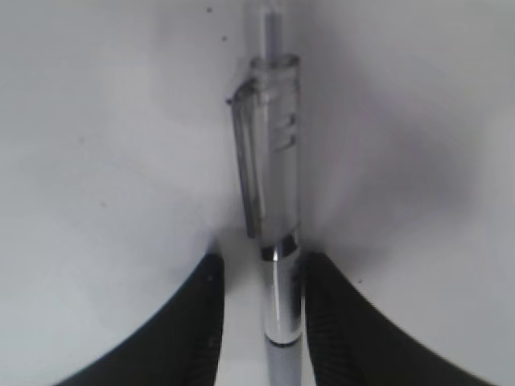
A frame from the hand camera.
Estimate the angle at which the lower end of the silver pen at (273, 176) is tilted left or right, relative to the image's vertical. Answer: 3 degrees right
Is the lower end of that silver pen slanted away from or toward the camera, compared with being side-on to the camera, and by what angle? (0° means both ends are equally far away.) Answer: 30 degrees away
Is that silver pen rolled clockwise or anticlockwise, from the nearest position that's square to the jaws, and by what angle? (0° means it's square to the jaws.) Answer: 4 degrees anticlockwise
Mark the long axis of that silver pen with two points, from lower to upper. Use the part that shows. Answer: (283, 347) and (262, 4)
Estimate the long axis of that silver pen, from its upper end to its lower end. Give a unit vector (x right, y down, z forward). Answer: x=0.07, y=0.88, z=0.46
